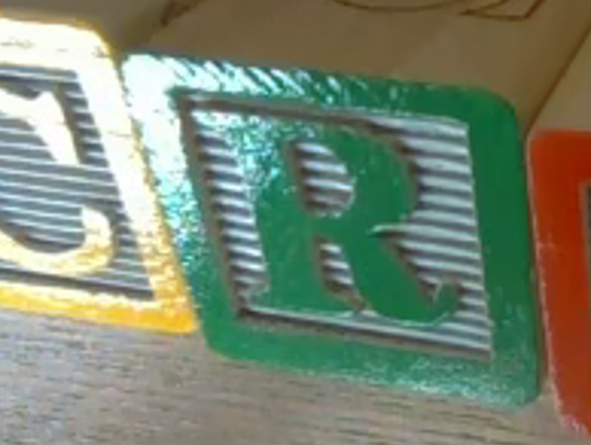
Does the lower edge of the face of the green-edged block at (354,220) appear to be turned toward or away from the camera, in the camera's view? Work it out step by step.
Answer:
Normal (right, down, forward): x=-0.47, y=0.55, z=-0.69
Result: away
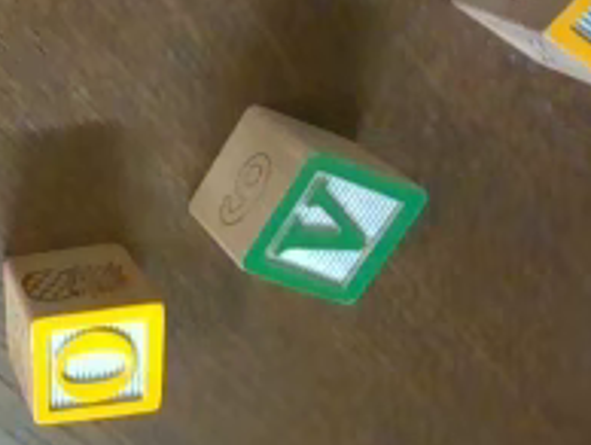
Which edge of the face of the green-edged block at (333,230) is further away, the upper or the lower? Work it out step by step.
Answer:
Normal (right, down, forward): x=0.42, y=0.42, z=-0.80
Result: lower
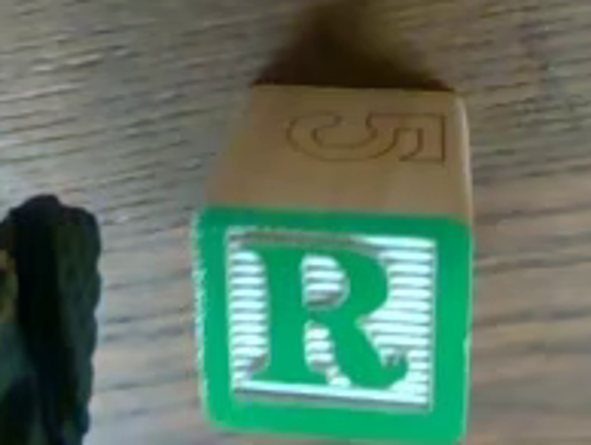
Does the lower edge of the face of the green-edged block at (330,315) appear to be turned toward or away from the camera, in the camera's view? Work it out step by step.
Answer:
Normal (right, down, forward): x=-0.13, y=0.52, z=-0.84
Result: away
